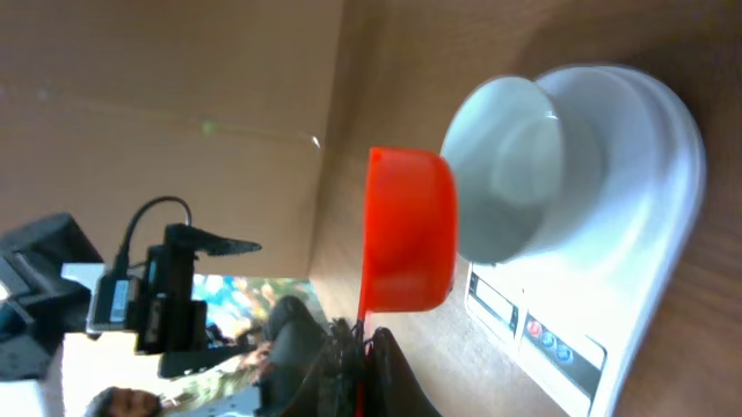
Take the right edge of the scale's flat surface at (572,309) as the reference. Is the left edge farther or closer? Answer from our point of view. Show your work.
Normal (right, down, forward): (-0.94, 0.05, -0.33)
Result: farther
